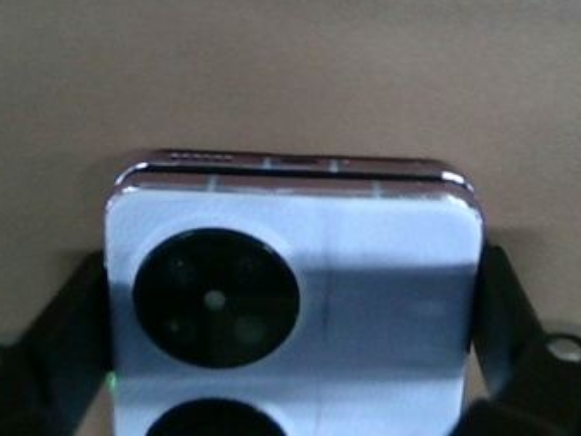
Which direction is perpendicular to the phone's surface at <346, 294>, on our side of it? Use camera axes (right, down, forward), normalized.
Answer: [-0.03, 0.50, -0.87]
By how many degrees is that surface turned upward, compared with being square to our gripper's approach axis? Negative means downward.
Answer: -7
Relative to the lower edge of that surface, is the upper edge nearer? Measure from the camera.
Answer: yes
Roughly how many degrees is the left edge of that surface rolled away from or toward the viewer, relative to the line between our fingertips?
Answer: toward the viewer by 2°
